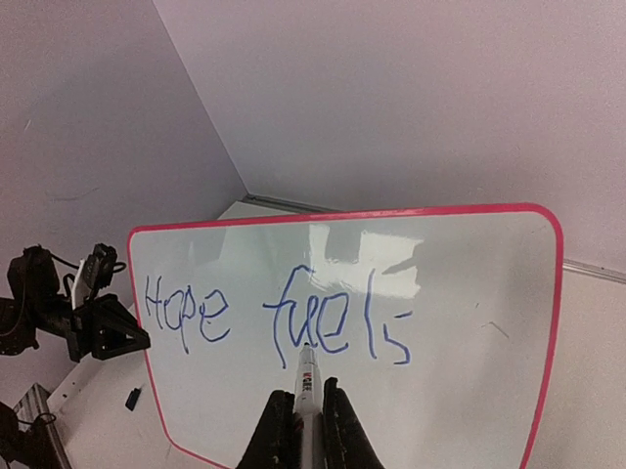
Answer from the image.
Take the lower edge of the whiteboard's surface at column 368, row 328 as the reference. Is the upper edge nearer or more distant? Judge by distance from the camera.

Nearer

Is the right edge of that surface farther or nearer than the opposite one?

Nearer

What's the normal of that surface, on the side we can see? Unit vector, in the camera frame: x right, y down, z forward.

x=-0.41, y=0.09, z=-0.91

